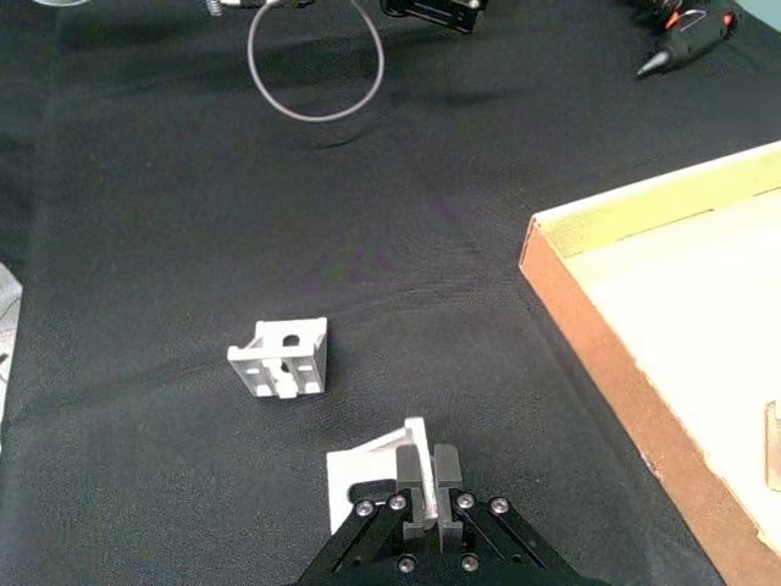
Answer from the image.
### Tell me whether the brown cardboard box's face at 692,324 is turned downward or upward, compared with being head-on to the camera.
up

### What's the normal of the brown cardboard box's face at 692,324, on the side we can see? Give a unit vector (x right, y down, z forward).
(-0.01, -0.56, -0.83)

